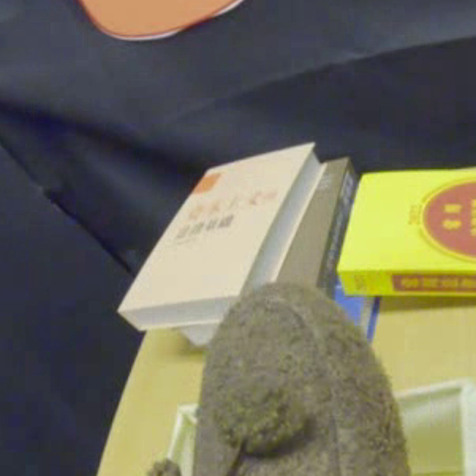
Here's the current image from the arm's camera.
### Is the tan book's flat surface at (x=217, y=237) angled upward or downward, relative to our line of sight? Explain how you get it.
Normal (right, down, forward): x=-0.44, y=-0.74, z=-0.50
Result: upward

